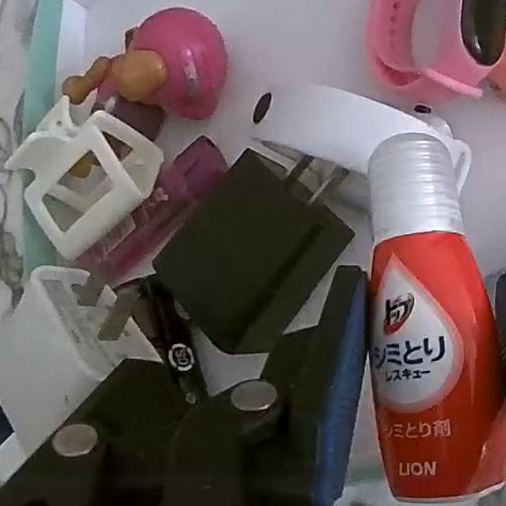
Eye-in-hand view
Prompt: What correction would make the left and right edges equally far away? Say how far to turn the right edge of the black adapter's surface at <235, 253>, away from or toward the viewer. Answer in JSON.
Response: {"turn": "away", "degrees": 30}

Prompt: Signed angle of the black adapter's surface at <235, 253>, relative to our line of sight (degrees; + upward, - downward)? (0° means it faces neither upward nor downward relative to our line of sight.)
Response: 9

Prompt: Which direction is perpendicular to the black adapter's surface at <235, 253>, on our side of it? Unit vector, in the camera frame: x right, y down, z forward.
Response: [-0.47, -0.13, -0.87]

